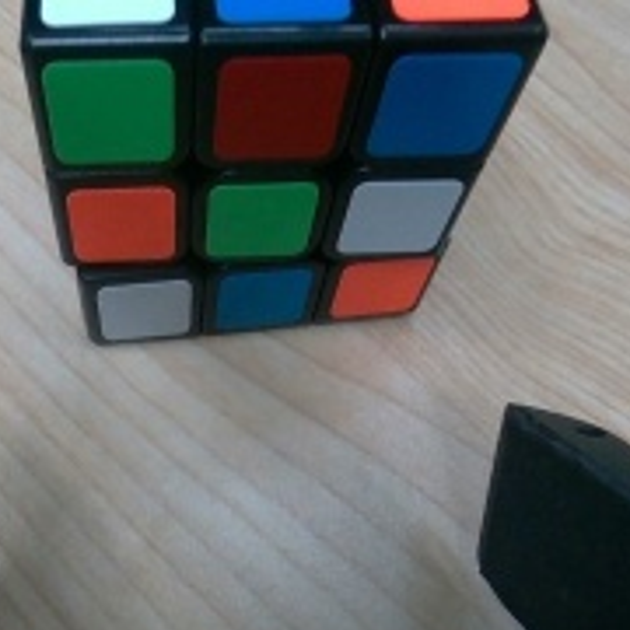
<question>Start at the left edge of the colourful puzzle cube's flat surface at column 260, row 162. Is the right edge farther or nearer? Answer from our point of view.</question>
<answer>farther</answer>
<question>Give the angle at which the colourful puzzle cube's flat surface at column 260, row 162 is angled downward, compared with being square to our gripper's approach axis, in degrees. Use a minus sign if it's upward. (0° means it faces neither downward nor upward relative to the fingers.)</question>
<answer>44</answer>
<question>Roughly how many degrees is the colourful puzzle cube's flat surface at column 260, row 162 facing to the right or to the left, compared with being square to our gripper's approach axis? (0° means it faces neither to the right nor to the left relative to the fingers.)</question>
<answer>right by 3 degrees</answer>
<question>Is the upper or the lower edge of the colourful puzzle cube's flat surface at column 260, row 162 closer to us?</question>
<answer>upper</answer>
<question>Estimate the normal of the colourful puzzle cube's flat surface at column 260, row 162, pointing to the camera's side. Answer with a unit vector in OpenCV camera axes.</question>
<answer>[0.15, 0.81, -0.57]</answer>
